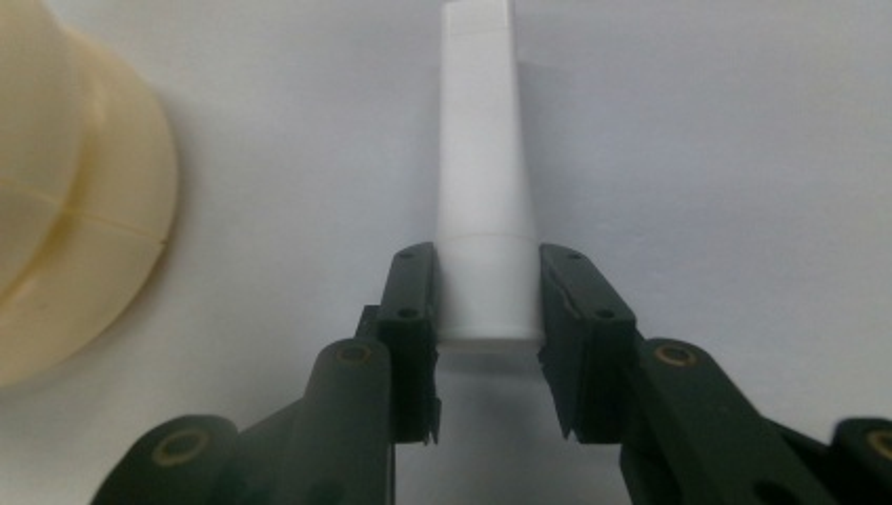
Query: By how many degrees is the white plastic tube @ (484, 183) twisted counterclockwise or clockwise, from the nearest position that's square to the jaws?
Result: counterclockwise by 2°
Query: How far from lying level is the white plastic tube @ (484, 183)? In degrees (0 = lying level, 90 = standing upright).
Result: 2°
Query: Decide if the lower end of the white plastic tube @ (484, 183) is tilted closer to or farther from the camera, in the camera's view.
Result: closer to the camera
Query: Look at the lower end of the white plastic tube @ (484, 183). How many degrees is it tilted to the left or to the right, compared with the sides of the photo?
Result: to the right by 3°
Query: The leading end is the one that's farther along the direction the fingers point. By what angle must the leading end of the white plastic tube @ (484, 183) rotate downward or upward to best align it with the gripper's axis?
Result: turn it downward by 57°
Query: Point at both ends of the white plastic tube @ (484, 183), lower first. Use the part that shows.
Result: (493, 349) and (474, 1)
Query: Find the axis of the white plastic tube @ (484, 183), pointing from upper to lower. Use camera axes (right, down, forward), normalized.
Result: x=0.03, y=0.96, z=-0.26
